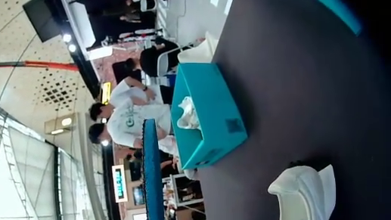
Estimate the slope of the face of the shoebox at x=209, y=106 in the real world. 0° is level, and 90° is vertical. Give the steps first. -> Normal (right, down, forward): x=0.22, y=-0.54, z=-0.81
Up: x=-0.94, y=0.09, z=-0.32
Result: 90°
